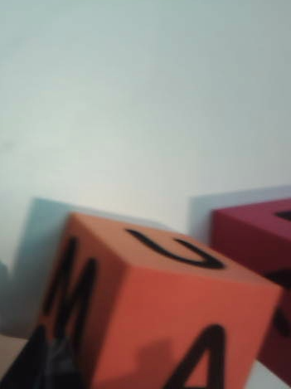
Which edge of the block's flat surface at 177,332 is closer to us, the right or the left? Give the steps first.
Normal (right, down, forward): [0.48, 0.18, -0.86]
Result: left
